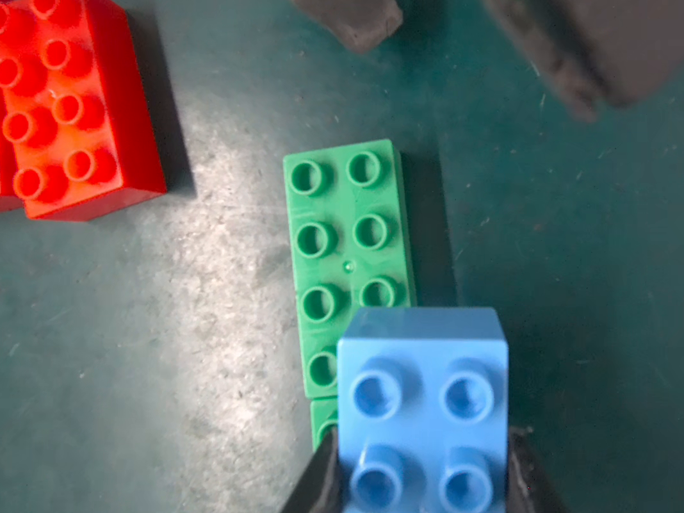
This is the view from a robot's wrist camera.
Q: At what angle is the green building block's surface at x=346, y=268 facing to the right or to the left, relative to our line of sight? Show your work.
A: Normal (right, down, forward): x=-0.21, y=0.01, z=-0.98
Result: to the left by 12°
